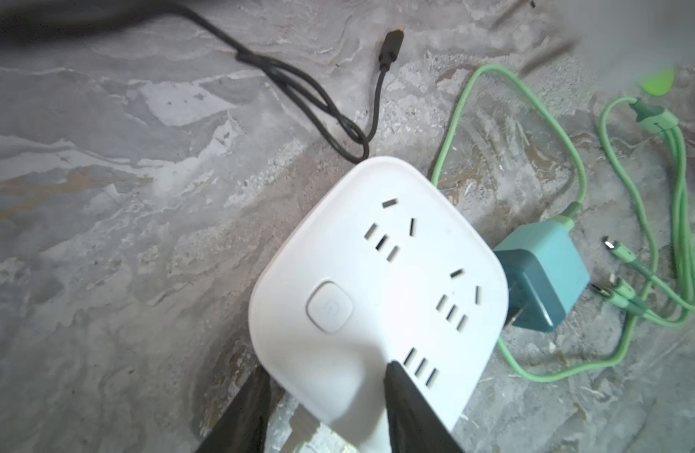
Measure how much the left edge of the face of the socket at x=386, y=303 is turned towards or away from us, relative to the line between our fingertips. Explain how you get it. Normal (right, down, forward): x=0.33, y=-0.11, z=-0.94
Line between the fingertips: x=1.00, y=0.00, z=0.09
Result: 14 degrees towards
